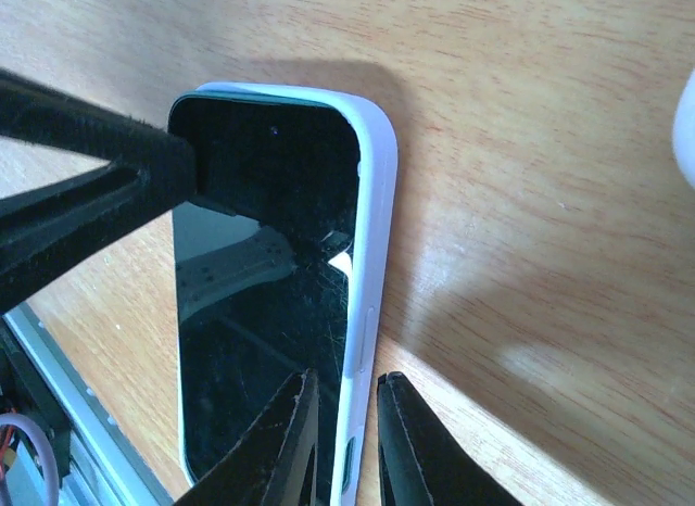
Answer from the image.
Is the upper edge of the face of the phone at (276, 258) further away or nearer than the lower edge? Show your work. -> Normal (right, down, forward): x=-0.58, y=0.22, z=-0.78
Result: Nearer
